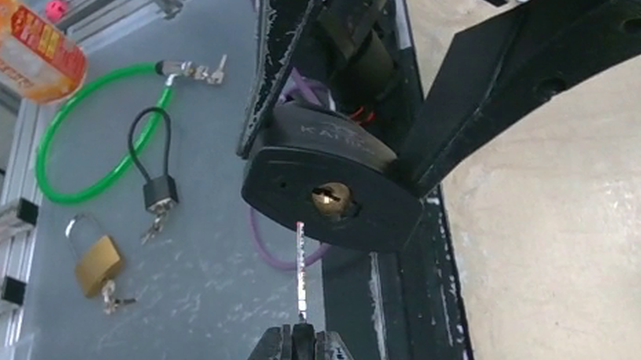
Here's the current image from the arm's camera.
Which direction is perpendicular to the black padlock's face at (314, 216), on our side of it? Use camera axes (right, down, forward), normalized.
[0.05, 0.41, -0.91]
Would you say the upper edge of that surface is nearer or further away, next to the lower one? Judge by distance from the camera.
nearer
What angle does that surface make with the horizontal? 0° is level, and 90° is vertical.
60°
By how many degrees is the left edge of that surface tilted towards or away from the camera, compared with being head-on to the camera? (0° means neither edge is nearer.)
2° towards the camera
